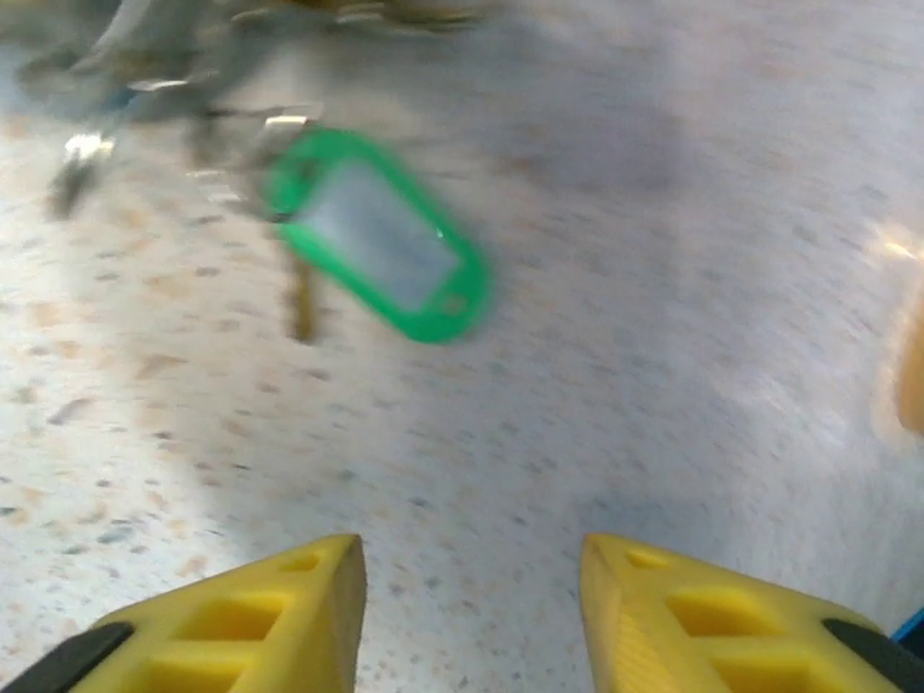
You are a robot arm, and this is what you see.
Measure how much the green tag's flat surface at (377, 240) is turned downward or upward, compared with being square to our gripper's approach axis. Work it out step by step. Normal (right, down, forward): (0.47, 0.39, -0.79)
Fingers: (0.01, -0.43, 0.90)
Result: 1° down
